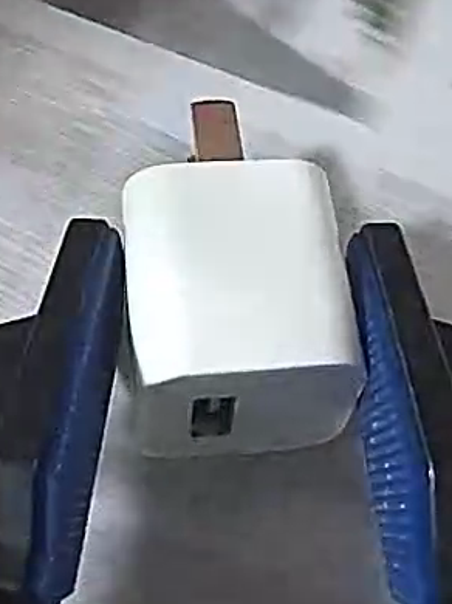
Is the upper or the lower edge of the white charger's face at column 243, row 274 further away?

Upper

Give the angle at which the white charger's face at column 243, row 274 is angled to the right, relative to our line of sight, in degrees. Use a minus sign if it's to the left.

0

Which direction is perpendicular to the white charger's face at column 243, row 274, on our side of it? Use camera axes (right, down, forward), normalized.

[-0.02, -0.35, -0.94]

